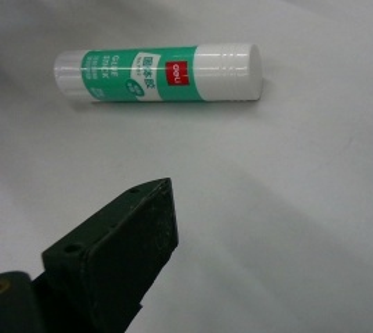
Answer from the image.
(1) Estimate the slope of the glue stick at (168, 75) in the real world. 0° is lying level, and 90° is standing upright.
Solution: 1 deg
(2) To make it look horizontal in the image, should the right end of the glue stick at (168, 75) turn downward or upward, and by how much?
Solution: turn it down by 1 deg
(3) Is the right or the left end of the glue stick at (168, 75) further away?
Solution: left
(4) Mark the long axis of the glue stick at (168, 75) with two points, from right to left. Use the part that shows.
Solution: (260, 73) and (55, 76)
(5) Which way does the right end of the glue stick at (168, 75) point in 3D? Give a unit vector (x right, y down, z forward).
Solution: x=0.89, y=0.03, z=-0.45
